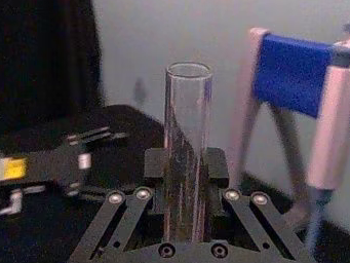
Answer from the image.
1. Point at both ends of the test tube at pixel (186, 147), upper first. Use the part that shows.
(185, 63) and (187, 242)
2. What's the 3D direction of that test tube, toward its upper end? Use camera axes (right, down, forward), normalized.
[-0.01, -0.93, -0.38]
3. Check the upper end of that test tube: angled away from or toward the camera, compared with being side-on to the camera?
Toward the camera.
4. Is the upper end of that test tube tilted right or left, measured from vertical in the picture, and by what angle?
1° left.
